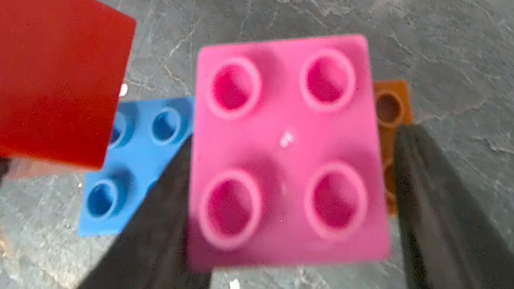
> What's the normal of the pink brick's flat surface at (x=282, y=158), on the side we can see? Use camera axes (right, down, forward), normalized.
x=-0.21, y=-0.05, z=-0.98
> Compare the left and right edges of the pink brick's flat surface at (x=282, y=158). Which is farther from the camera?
Left.
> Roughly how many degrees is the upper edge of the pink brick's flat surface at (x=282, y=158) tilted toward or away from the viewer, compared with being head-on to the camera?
1° away.
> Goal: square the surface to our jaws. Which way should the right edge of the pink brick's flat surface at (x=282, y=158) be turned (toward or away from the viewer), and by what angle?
Turn it 6° away from the viewer.
